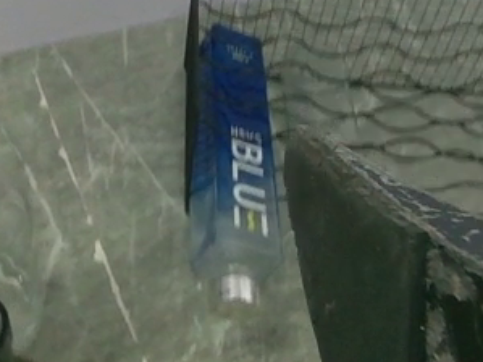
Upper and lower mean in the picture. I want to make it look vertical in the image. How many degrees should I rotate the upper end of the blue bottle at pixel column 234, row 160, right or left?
Turn it 1° right
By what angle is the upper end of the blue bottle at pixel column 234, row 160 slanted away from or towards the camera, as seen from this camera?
41° away from the camera
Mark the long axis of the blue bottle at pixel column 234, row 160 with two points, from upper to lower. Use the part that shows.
column 231, row 24 and column 237, row 304
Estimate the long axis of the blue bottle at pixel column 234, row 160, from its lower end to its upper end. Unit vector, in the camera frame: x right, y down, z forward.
(-0.01, -0.79, 0.61)
